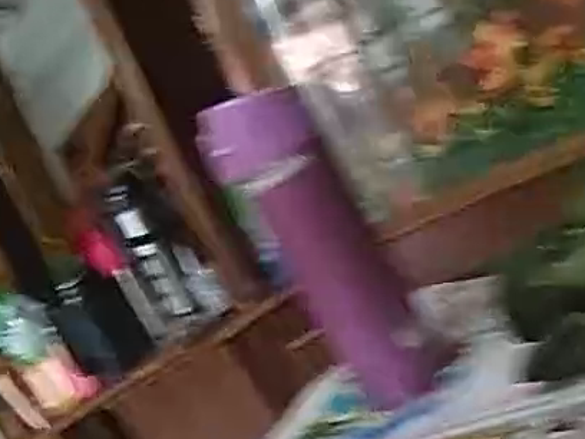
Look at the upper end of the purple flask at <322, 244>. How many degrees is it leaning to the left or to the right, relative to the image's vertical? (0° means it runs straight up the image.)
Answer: 31° to the left
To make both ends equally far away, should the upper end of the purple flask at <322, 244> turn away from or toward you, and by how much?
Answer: turn it 5° away from me
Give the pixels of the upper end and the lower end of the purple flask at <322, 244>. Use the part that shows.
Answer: <234, 89> and <416, 397>
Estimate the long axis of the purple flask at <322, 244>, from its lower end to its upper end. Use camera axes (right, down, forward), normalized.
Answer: [-0.53, -0.85, -0.05]
